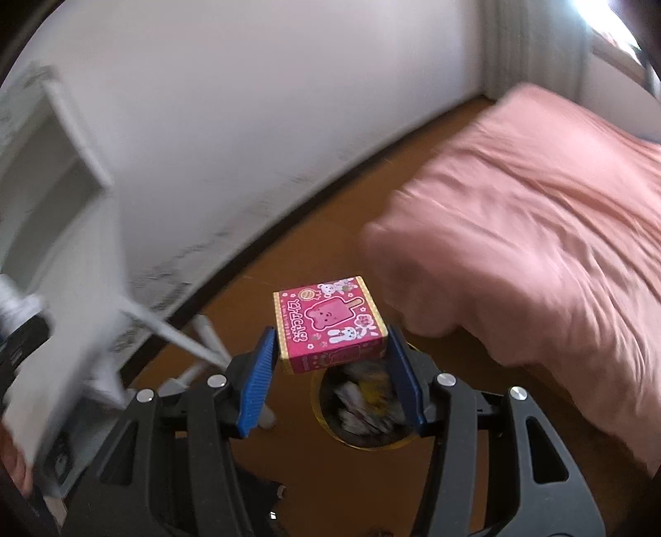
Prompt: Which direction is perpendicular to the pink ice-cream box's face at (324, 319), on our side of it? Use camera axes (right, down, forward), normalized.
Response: (-0.06, -0.76, -0.65)

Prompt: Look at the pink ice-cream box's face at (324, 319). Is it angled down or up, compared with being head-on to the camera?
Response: up

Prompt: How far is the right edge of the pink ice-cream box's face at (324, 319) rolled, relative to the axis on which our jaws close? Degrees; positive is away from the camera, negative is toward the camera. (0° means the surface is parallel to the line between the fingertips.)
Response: -4

